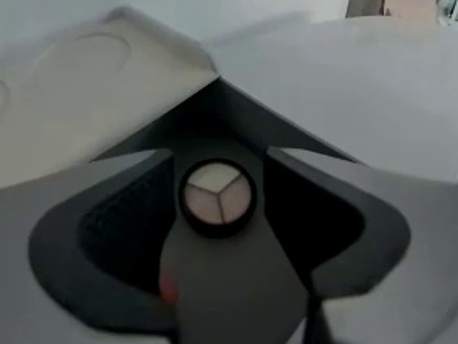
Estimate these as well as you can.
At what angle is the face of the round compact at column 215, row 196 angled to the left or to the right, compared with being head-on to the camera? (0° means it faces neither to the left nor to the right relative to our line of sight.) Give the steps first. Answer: Normal (right, down, forward): (0.05, -0.39, -0.92)
Result: 0 degrees
